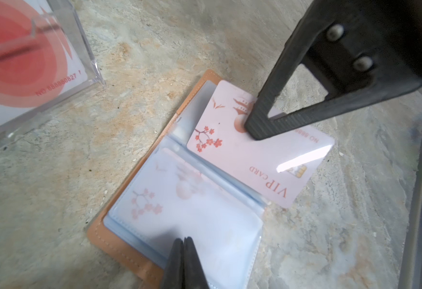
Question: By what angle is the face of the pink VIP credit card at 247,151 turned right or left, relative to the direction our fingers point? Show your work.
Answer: Normal (right, down, forward): [0.04, -0.13, -0.99]
Fingers: [-0.15, -0.41, 0.90]
Result: left by 8°

